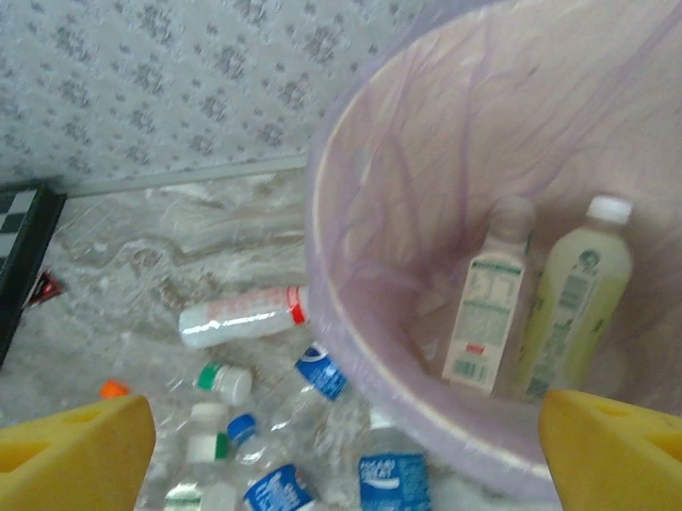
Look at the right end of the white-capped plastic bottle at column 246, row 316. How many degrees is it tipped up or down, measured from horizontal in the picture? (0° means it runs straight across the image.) 12 deg up
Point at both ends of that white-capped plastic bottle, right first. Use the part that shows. column 309, row 303 and column 179, row 331
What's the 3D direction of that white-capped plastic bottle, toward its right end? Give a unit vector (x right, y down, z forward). (0.98, -0.21, 0.01)
